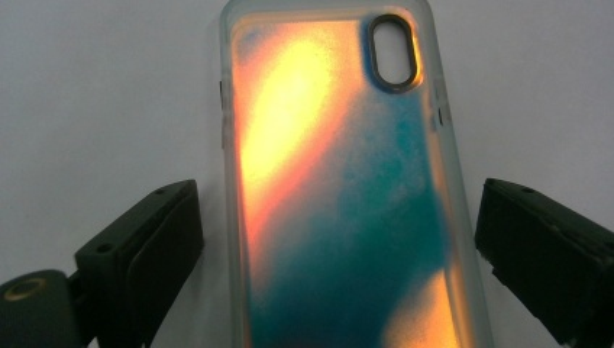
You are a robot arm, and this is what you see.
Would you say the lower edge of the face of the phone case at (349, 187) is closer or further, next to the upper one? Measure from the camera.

closer

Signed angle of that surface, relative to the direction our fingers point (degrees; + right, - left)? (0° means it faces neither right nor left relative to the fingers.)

5

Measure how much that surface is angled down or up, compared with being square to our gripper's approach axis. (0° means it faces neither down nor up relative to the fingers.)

up by 29°

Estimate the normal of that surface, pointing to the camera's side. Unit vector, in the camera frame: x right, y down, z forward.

(0.07, -0.19, -0.98)

